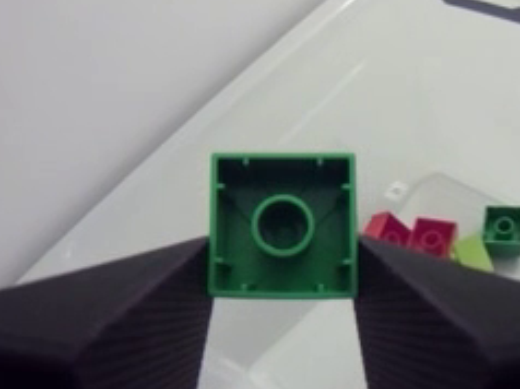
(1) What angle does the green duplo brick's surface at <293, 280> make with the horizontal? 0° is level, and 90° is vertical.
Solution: 31 degrees.
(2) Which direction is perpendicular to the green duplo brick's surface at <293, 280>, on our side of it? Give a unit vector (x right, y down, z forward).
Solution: (-0.05, -0.23, -0.97)
